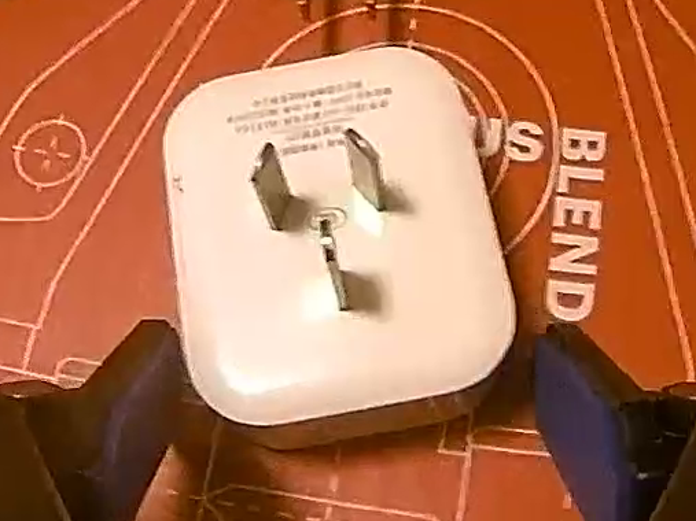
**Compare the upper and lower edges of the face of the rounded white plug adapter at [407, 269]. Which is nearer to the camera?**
Lower.

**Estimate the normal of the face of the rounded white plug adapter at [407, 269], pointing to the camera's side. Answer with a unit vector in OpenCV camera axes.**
(-0.03, -0.34, -0.94)

